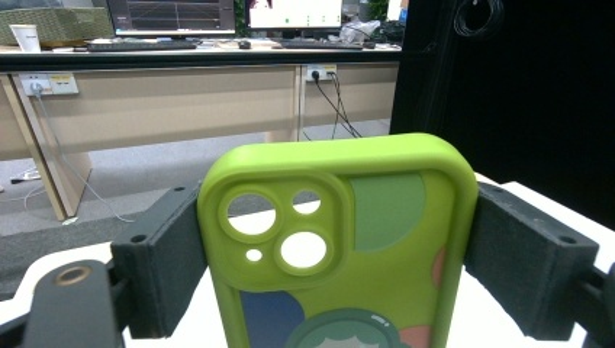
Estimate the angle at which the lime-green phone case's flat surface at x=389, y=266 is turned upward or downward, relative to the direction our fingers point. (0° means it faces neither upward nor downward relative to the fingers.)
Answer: down by 1 degree
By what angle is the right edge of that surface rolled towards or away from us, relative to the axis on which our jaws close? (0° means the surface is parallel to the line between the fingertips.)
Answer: away by 3 degrees
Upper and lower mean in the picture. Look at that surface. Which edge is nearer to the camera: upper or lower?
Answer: upper
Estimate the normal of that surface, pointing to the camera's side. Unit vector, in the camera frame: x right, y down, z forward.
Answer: x=0.05, y=0.32, z=-0.95
